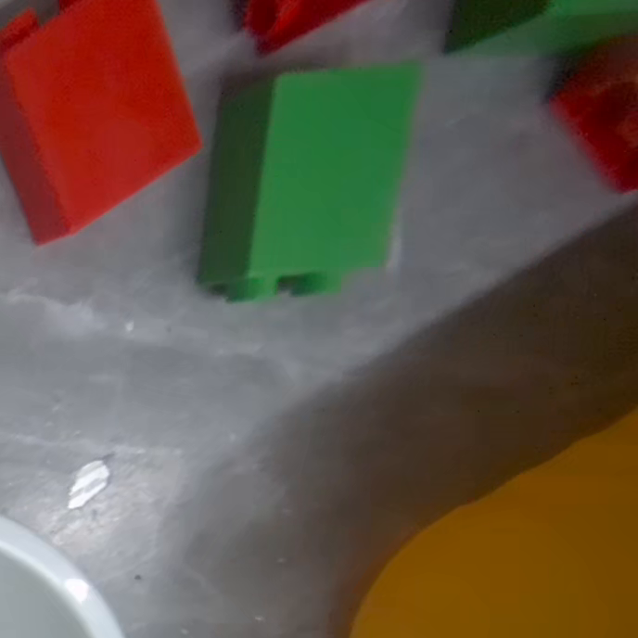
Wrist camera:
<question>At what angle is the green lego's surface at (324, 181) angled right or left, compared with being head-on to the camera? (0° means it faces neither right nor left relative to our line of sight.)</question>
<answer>Right by 42°</answer>
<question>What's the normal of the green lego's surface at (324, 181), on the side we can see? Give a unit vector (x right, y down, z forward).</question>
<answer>(0.68, 0.00, -0.73)</answer>
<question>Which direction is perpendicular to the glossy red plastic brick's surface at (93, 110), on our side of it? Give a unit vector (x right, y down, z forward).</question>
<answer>(0.70, 0.00, -0.72)</answer>
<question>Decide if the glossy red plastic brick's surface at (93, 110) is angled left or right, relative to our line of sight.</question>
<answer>Right</answer>
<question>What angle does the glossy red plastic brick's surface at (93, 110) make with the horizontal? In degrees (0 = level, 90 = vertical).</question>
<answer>1°</answer>
